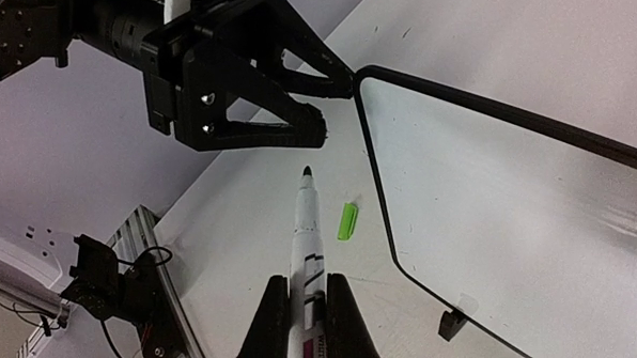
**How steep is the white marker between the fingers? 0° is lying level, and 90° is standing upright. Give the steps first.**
Ends: lower <306, 357>; upper <309, 167>
Axis, upper to lower (right, down, forward): x=0.01, y=0.63, z=-0.78
Up: x=-0.51, y=-0.47, z=-0.72
Result: 14°

